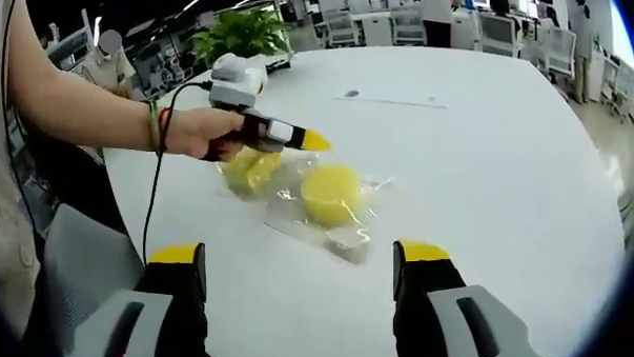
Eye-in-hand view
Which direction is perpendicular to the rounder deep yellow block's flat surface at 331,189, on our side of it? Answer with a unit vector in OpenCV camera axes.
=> x=-0.27, y=-0.67, z=-0.69
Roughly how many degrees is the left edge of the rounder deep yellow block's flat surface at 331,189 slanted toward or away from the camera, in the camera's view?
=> 17° away
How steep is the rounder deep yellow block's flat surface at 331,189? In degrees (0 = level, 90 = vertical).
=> 5°
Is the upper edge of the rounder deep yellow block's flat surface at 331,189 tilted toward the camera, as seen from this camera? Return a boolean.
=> false
